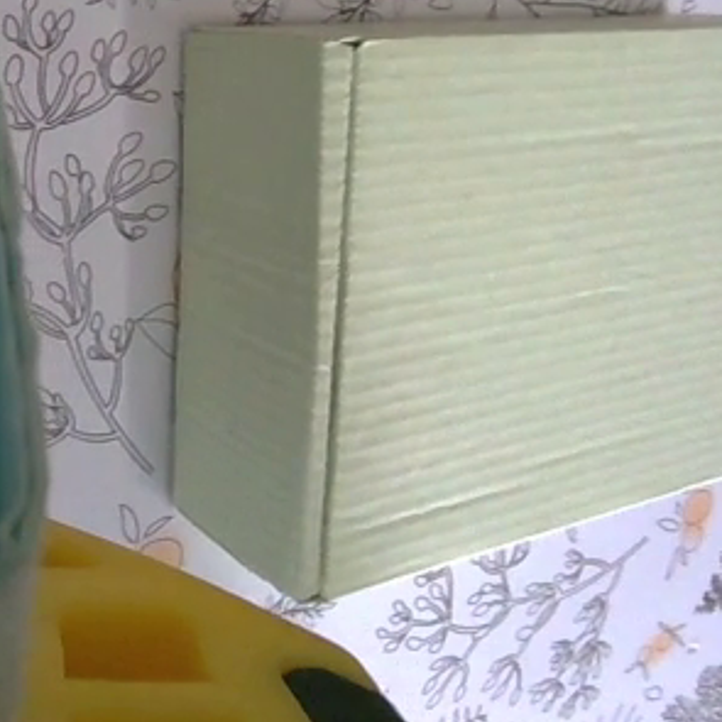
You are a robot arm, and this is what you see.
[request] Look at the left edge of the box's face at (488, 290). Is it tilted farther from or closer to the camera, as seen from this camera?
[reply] Closer.
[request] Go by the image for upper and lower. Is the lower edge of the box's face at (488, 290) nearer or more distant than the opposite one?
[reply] More distant.
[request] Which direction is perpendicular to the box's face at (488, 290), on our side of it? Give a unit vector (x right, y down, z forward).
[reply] x=0.70, y=0.29, z=-0.65
